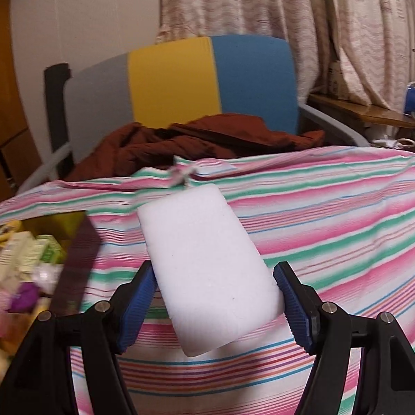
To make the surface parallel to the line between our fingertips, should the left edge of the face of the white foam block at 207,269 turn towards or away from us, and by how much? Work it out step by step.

Normal (right, down, forward): [-0.05, -0.62, -0.78]
Line between the fingertips: [1.00, 0.00, -0.03]
Result: turn it towards us by 1°

